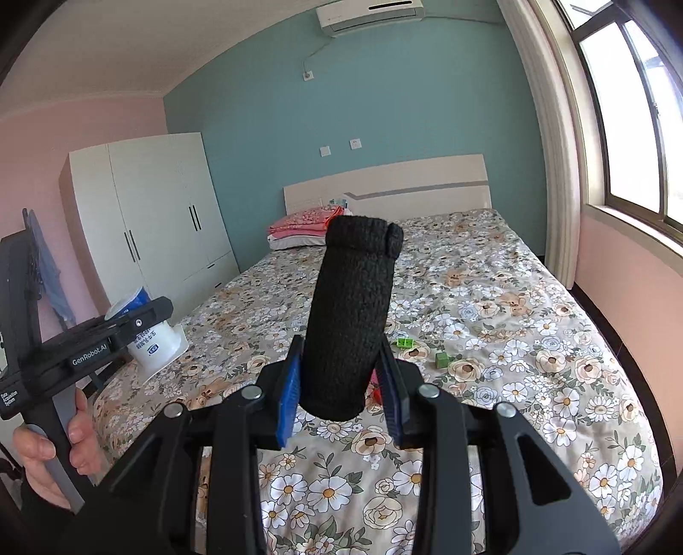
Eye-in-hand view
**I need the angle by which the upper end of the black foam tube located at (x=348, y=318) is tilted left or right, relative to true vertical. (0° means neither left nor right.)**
28 degrees right

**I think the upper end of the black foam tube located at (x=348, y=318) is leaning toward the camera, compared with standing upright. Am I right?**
No

